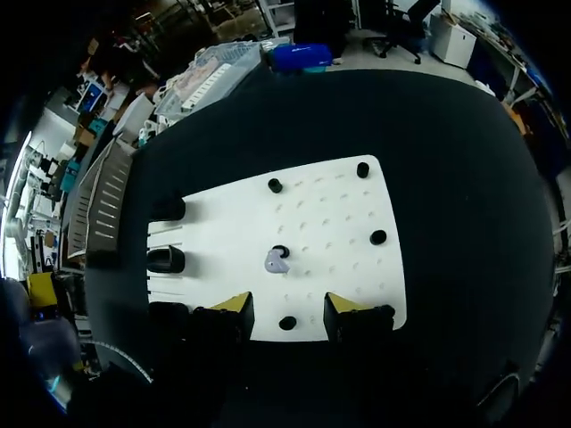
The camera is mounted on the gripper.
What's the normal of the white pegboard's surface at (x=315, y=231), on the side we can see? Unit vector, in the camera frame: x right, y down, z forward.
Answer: (-0.27, -0.27, -0.92)
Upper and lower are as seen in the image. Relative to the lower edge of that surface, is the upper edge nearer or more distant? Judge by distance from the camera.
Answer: more distant
